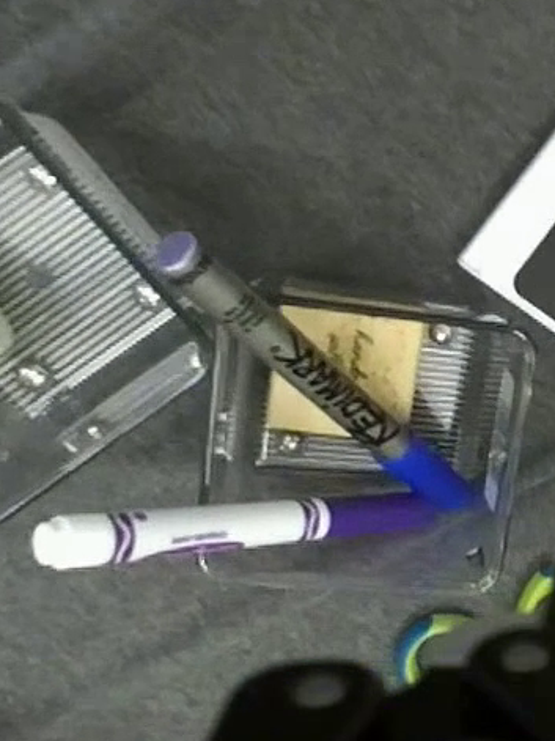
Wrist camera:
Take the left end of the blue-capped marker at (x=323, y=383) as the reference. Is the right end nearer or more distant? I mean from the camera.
more distant

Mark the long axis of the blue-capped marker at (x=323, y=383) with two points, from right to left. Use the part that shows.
(x=471, y=513) and (x=160, y=240)

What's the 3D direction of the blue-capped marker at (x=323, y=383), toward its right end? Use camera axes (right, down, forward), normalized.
(0.56, 0.51, 0.65)

